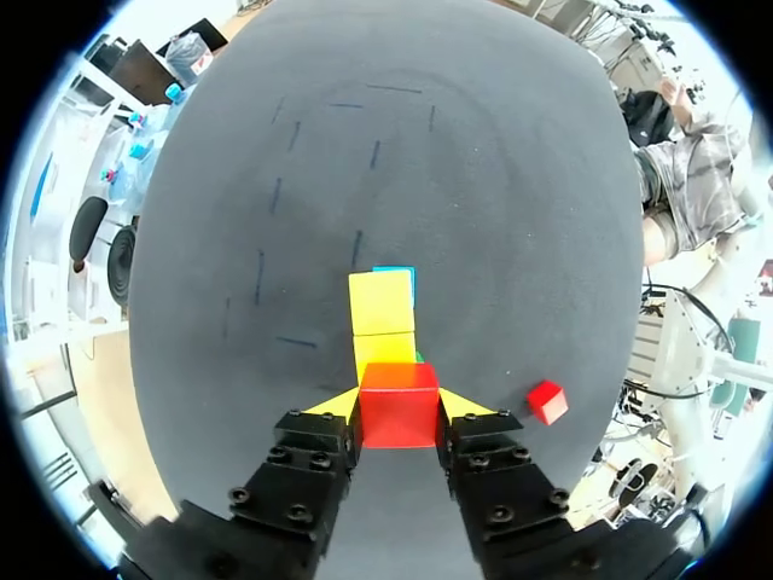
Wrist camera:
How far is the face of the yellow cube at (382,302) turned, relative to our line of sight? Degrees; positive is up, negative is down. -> -4
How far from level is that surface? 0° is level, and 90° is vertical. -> 0°
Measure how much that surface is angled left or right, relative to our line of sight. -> 0°
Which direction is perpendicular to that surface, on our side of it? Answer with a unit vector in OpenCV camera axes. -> (0.02, 0.01, -1.00)
